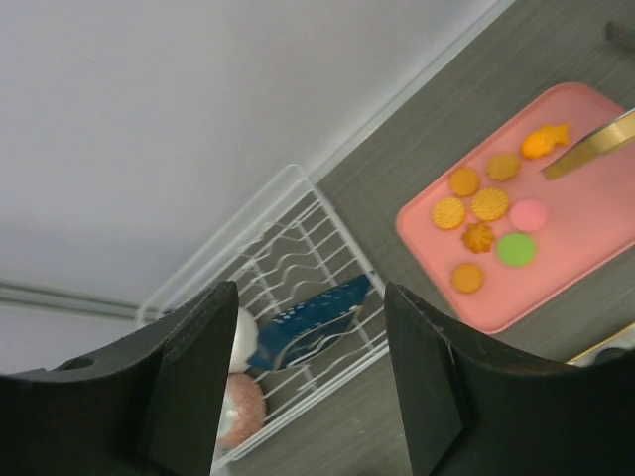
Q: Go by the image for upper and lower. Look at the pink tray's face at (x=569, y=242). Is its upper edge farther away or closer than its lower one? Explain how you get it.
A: Normal (right, down, forward): (-0.52, -0.28, -0.81)
Result: Farther away
